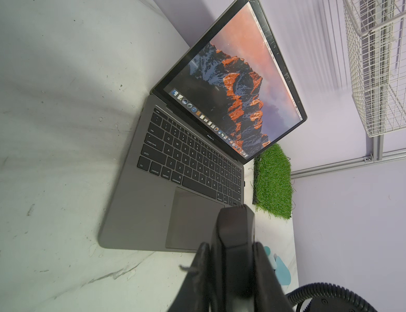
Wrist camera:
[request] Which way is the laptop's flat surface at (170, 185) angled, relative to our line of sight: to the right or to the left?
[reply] Right.
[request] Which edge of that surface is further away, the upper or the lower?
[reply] Upper.
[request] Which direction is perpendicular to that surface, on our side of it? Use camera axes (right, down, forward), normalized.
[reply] (0.73, -0.22, -0.64)
